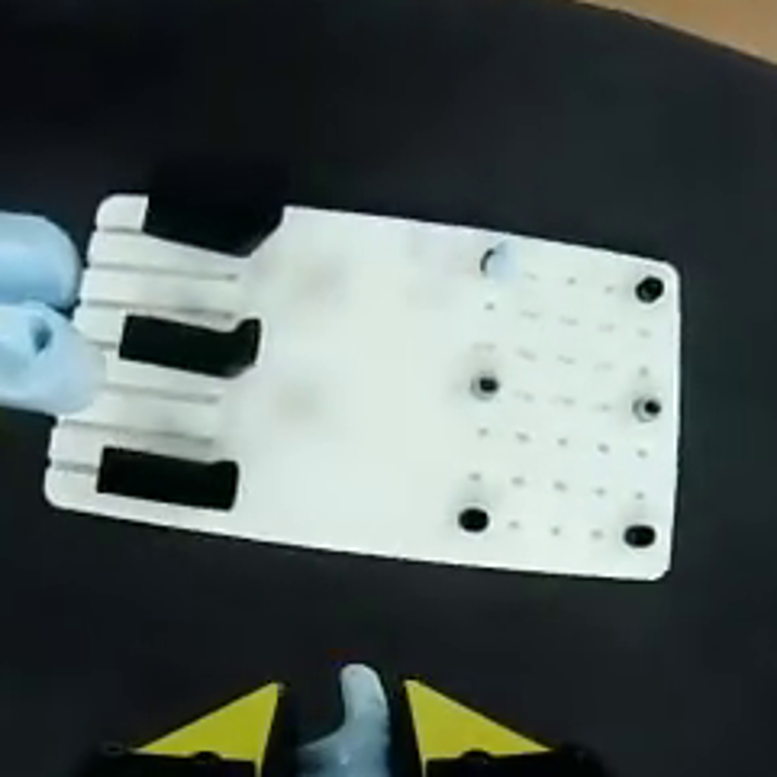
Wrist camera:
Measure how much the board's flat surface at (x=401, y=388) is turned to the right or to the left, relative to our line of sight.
Right by 4 degrees
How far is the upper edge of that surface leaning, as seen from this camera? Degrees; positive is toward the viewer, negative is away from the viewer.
-12
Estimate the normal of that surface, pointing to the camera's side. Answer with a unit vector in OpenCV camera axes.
x=0.05, y=-0.20, z=-0.98
